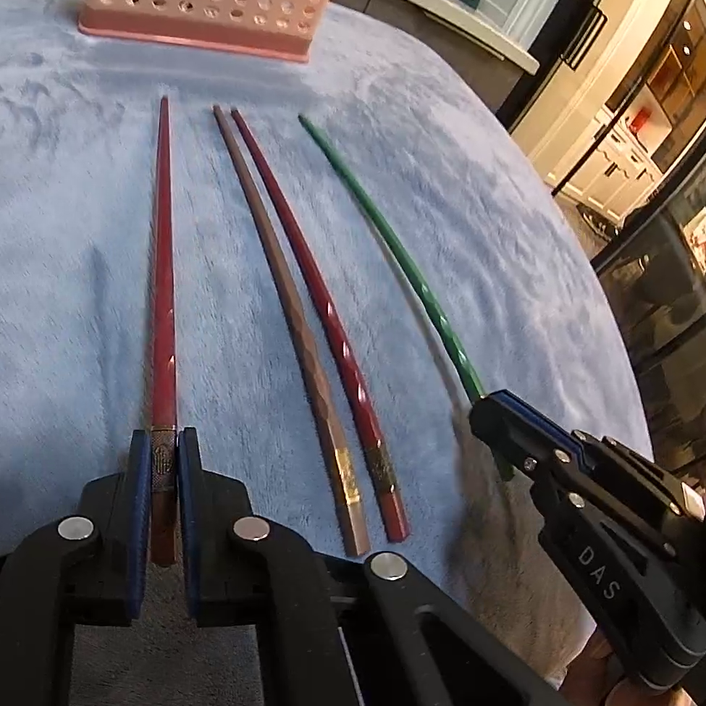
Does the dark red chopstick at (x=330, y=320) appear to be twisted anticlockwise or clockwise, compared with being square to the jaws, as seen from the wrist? anticlockwise
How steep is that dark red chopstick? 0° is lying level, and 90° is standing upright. 0°
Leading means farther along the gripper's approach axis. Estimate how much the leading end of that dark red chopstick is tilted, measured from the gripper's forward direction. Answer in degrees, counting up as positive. 47
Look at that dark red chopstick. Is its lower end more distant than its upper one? nope
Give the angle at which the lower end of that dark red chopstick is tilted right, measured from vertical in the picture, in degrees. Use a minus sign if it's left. 21
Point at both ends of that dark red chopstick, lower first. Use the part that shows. (x=400, y=541) and (x=233, y=109)
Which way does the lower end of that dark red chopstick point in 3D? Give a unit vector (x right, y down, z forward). [0.35, 0.89, -0.29]
